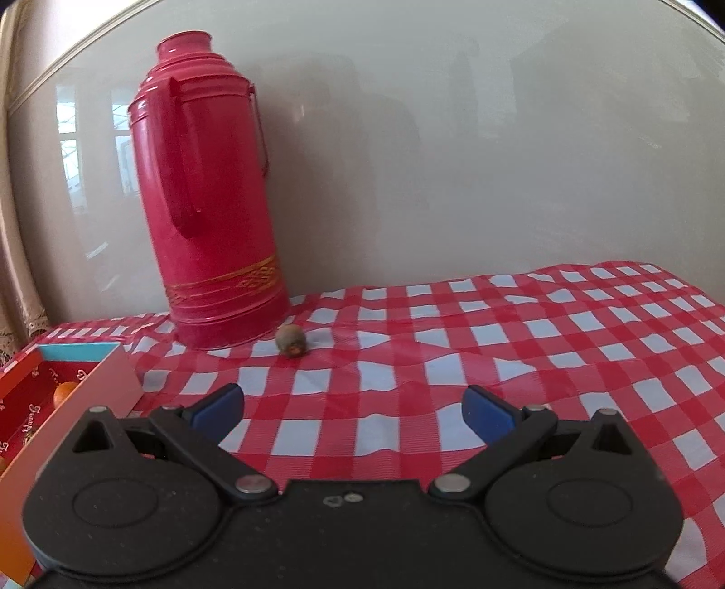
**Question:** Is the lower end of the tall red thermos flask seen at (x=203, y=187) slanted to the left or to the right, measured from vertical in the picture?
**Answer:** Right

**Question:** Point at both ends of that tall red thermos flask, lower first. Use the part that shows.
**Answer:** (x=239, y=344) and (x=189, y=30)

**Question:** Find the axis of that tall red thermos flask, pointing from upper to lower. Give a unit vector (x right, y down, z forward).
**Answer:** [0.06, 0.90, 0.43]

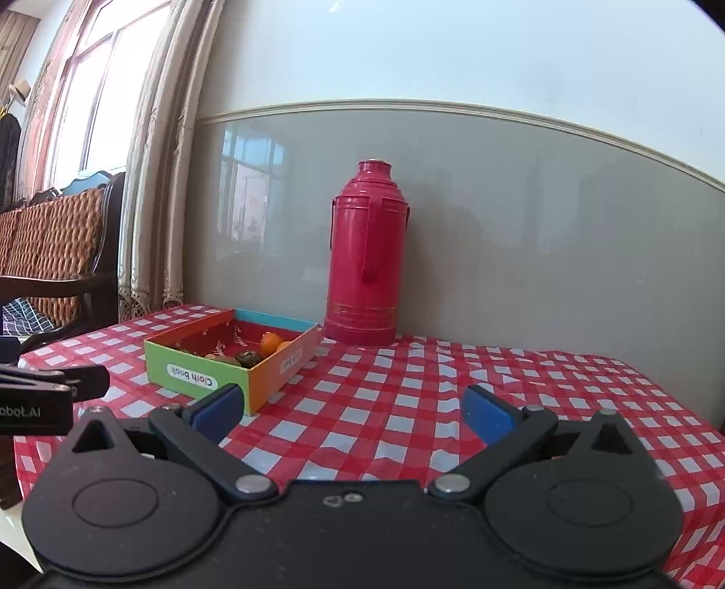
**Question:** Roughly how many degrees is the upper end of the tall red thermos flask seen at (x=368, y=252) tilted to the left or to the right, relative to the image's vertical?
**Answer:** 5 deg right

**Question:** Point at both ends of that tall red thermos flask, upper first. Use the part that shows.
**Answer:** (x=376, y=160) and (x=359, y=345)

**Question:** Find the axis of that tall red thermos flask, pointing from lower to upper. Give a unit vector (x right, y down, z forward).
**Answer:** [0.09, -0.98, -0.16]

